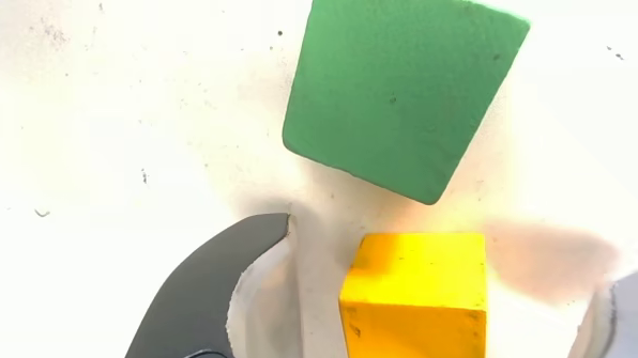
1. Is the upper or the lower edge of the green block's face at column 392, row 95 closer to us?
the upper edge
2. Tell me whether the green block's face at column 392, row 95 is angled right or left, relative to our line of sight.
left
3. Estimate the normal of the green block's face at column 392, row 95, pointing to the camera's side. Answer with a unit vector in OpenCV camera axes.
x=-0.29, y=0.38, z=-0.88
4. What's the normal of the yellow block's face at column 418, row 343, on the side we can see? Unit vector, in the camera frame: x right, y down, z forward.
x=-0.27, y=0.33, z=-0.90
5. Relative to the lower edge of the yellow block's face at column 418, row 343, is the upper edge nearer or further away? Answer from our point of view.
nearer
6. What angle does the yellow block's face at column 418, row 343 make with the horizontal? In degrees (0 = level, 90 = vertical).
3°
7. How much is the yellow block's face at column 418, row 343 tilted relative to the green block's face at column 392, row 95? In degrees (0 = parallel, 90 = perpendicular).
3°
